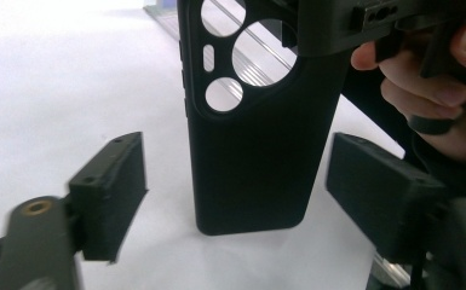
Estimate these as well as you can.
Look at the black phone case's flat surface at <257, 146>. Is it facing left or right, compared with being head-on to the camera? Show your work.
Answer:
Normal (right, down, forward): (0.15, 0.59, -0.79)
Result: right
